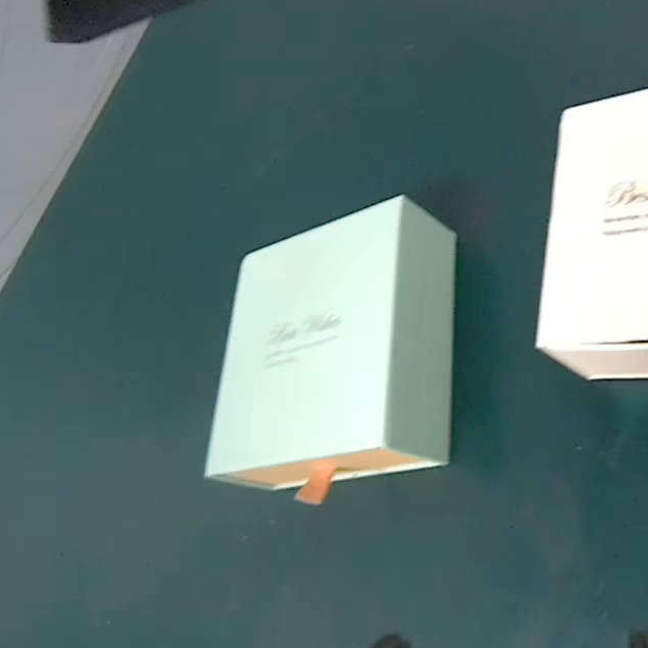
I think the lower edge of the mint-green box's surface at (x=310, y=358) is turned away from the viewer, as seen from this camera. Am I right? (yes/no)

No.

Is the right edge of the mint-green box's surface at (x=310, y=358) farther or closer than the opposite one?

Closer.

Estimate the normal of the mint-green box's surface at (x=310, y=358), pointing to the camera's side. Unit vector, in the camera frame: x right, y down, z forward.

(-0.67, -0.37, -0.65)

